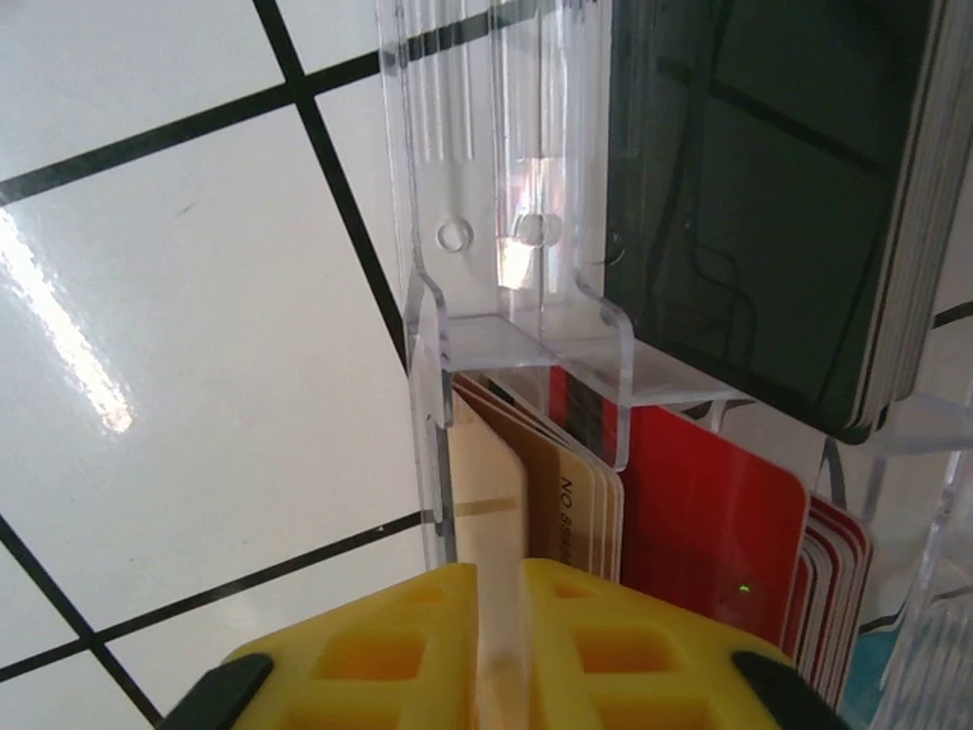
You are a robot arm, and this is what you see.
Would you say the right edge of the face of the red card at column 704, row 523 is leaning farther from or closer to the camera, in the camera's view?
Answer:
closer
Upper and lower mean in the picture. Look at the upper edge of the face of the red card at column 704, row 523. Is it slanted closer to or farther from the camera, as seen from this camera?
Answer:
closer
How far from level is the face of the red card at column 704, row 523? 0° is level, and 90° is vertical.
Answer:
65°
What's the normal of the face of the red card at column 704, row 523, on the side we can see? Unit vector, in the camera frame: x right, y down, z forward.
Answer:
(-0.82, 0.13, -0.55)
